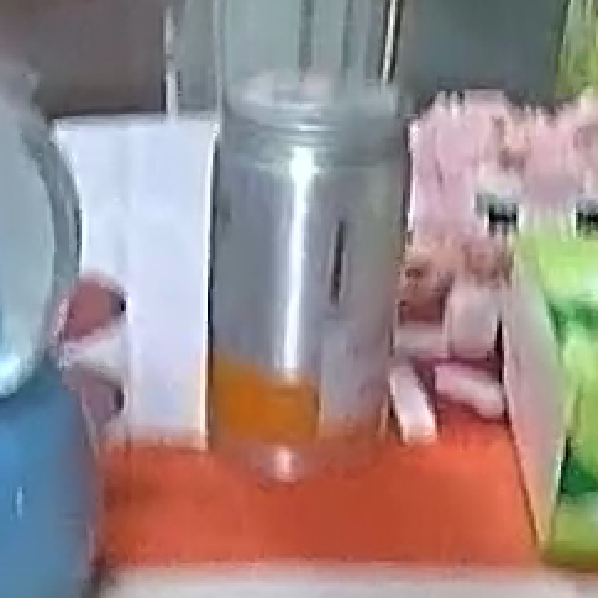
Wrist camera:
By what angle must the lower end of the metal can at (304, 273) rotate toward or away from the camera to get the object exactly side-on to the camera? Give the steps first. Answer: Ends: lower (294, 476); upper (318, 72)
Axis, upper to lower (right, down, forward): x=-0.04, y=0.95, z=0.30
Result: turn it toward the camera by 17 degrees
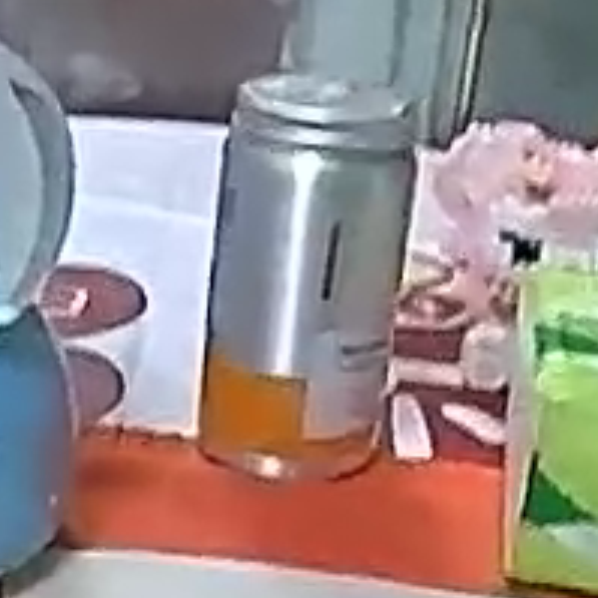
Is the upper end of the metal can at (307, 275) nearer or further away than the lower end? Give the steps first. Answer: Ends: upper (328, 75); lower (286, 477)
Axis, lower to upper (right, down, forward): x=0.09, y=-0.96, z=-0.27
Result: nearer
